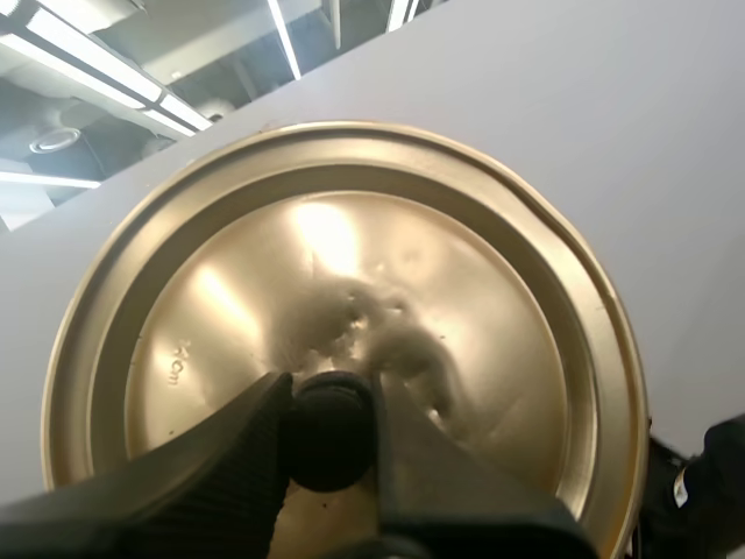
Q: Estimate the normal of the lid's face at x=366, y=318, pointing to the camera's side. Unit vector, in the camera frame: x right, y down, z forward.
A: (-0.07, -0.07, -1.00)
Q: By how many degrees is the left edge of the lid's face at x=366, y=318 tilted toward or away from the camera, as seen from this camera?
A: Away from the camera by 5°.
